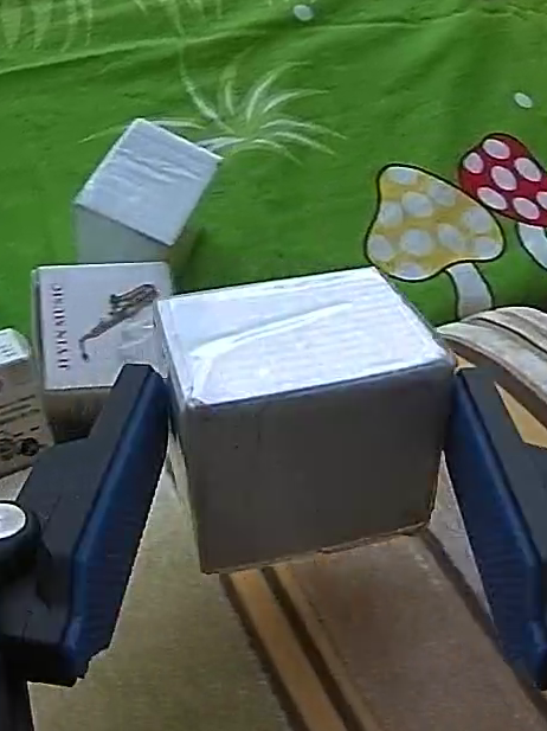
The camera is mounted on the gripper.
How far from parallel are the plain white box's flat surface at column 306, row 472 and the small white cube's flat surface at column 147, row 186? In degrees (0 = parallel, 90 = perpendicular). 55 degrees
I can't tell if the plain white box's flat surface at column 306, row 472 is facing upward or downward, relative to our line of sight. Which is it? down
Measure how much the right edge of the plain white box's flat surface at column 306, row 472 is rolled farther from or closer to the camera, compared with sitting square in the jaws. farther by 13 degrees
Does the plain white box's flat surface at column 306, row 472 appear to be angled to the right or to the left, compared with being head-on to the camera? right
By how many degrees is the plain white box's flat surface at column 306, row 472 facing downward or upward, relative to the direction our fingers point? down by 7 degrees
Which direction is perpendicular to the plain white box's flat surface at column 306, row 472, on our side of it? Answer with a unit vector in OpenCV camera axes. x=0.20, y=0.57, z=-0.80
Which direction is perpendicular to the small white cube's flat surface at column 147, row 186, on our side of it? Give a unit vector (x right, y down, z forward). x=0.20, y=-0.34, z=-0.92
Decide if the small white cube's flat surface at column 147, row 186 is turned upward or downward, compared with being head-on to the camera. up
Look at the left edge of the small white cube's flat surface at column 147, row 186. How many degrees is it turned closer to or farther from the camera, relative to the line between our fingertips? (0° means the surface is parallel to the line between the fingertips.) closer by 12 degrees
